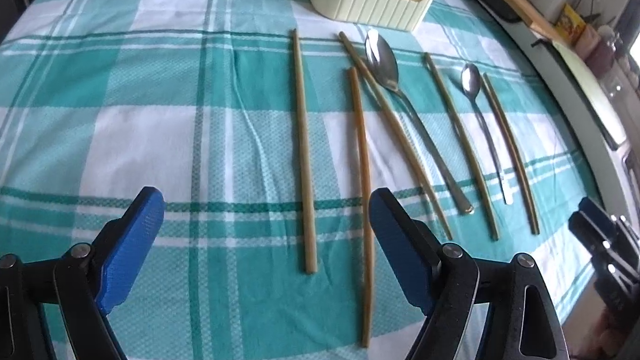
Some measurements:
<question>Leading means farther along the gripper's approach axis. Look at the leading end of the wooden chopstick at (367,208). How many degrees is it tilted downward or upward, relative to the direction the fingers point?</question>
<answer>36 degrees up</answer>
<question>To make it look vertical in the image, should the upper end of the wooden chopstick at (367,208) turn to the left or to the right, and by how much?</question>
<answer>turn it 3 degrees right</answer>
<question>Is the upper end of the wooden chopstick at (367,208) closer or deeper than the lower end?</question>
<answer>deeper</answer>
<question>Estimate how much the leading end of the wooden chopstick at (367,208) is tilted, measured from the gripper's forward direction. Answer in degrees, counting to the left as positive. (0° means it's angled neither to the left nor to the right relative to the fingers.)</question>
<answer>-8</answer>
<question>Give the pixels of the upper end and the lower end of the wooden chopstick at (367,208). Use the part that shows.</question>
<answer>(352,67) and (365,347)</answer>
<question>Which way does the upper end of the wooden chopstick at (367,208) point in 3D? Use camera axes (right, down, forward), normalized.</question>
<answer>(0.00, -0.90, 0.44)</answer>
